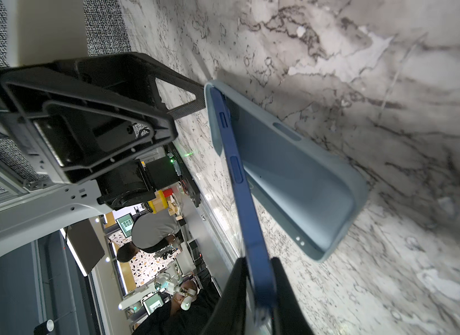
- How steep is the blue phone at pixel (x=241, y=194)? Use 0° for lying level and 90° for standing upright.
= 21 degrees
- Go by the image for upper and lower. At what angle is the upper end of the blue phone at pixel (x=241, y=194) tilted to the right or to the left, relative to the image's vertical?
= to the left by 14 degrees
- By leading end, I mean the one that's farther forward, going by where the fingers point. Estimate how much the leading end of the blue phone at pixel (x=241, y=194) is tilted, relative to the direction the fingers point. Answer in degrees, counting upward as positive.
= 24
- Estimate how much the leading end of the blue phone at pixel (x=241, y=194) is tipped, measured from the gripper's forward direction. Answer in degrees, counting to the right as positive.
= -17
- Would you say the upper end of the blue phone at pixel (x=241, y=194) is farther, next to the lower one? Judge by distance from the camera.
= yes
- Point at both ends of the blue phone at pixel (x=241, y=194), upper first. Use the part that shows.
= (x=215, y=86) and (x=273, y=319)
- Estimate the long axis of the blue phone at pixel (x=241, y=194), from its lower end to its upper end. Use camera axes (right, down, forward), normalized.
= [-0.19, -0.76, 0.62]
